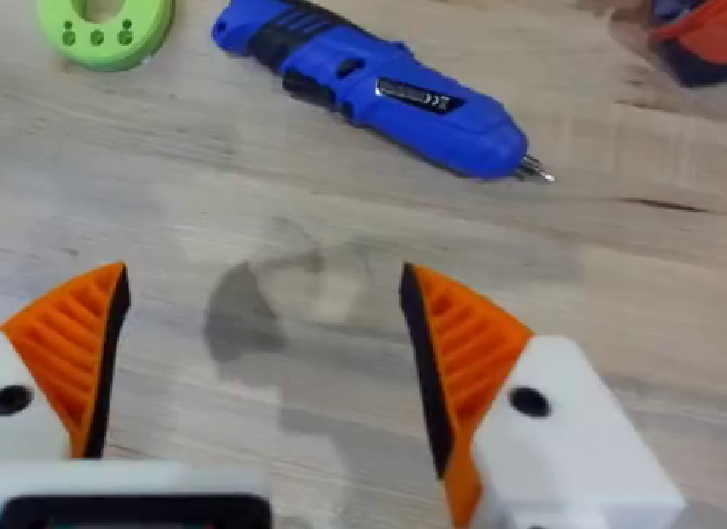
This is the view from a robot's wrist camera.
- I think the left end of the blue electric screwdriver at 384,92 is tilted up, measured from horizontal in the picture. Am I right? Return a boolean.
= true
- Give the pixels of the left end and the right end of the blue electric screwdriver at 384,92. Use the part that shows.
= 220,9 and 554,178
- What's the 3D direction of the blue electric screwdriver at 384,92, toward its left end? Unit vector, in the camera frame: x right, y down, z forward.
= x=-0.87, y=-0.49, z=-0.04
